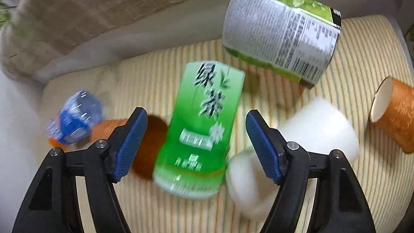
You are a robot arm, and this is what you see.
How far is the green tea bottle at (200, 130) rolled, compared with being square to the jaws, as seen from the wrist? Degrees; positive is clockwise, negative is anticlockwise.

17

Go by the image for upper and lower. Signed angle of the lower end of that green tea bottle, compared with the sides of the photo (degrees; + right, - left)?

-14

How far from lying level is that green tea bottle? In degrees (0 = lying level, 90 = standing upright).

1 deg

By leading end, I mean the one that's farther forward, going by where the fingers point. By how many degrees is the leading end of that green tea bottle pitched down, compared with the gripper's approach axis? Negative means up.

-53

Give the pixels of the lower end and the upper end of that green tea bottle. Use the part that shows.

(182, 198) and (216, 61)

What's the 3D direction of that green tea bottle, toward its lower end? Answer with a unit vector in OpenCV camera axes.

(-0.22, 0.97, -0.09)

